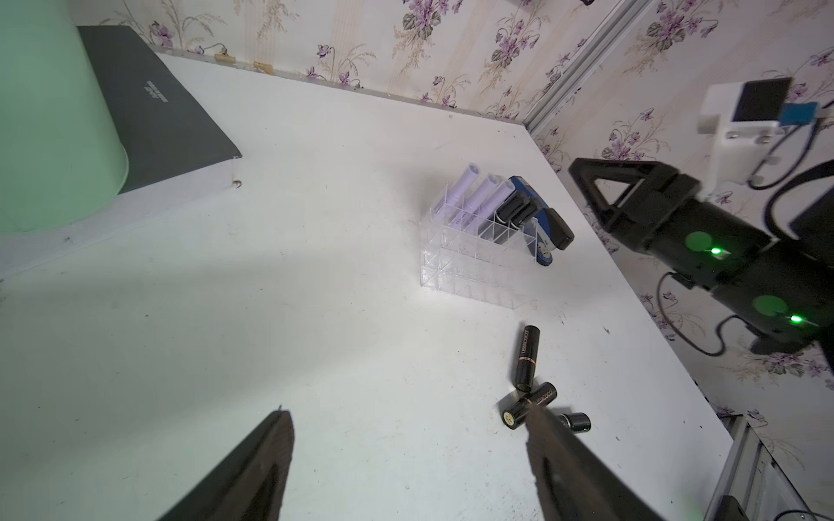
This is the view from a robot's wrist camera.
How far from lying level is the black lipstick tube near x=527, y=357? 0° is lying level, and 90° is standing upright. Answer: 2 degrees
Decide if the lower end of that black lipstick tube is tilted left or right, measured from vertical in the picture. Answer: left
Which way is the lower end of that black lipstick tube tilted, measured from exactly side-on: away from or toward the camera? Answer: toward
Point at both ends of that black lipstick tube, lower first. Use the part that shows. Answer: x=520, y=390 and x=532, y=325
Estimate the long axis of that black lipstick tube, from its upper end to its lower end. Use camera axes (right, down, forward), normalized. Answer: [-0.41, 0.66, -0.63]
